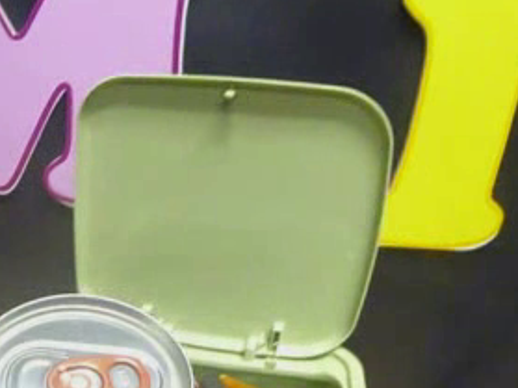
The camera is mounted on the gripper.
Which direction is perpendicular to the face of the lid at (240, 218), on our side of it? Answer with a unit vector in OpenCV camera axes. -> x=-0.16, y=0.29, z=-0.94
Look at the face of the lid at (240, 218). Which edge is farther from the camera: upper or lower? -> Lower
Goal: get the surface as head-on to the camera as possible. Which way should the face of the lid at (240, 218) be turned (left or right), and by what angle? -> Turn it right by 11°
